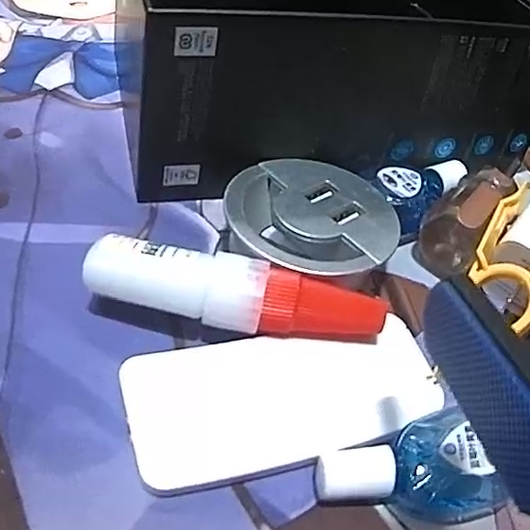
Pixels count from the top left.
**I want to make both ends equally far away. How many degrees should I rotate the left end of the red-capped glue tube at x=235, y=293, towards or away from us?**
Turn it away from us by 2°

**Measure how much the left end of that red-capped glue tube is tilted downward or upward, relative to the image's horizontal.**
Up by 11°

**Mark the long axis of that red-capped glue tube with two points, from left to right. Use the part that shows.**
x=85, y=259 and x=387, y=319

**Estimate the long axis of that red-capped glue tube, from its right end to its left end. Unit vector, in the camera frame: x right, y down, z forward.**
x=-0.98, y=-0.20, z=-0.08

